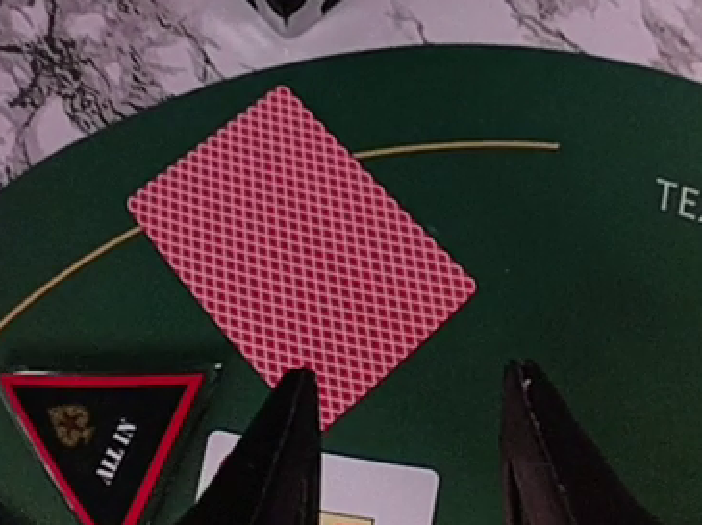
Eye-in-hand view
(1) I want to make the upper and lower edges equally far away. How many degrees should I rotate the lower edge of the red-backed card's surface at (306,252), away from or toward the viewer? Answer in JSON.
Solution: {"turn": "away", "degrees": 13}
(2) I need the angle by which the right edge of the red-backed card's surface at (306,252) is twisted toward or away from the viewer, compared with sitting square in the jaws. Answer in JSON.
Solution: {"direction": "away", "degrees": 6}
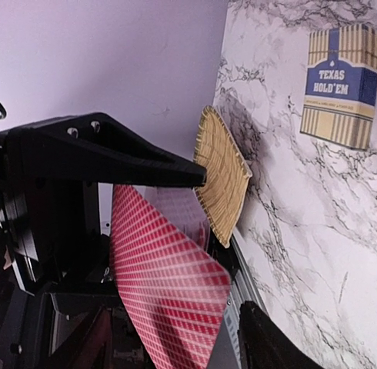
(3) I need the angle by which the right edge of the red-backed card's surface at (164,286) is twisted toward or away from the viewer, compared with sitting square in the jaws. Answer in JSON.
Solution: {"direction": "toward", "degrees": 62}
